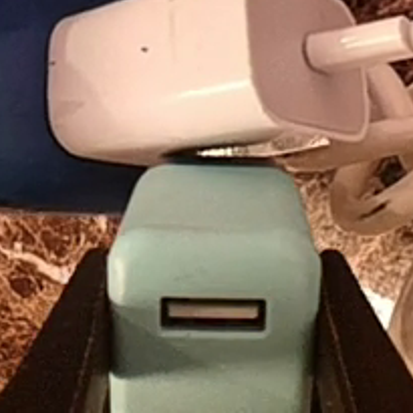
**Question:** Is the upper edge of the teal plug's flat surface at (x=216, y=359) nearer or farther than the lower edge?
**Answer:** nearer

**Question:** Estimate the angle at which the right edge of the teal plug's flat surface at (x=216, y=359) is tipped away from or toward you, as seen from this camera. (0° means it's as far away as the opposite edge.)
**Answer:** 0°

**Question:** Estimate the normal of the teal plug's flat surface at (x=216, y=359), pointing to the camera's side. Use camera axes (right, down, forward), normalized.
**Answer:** [-0.01, 0.36, -0.93]

